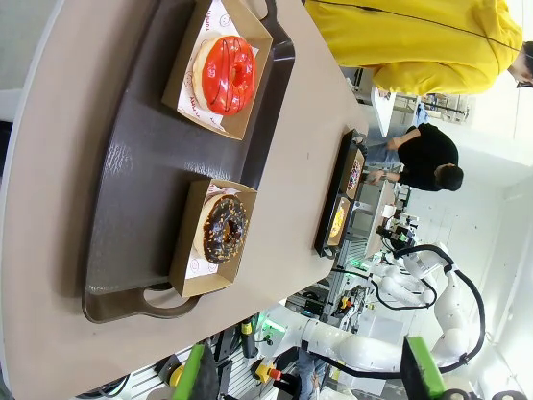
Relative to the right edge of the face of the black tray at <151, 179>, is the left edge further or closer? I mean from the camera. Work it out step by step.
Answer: Normal (right, down, forward): x=0.87, y=0.24, z=-0.44
Result: closer
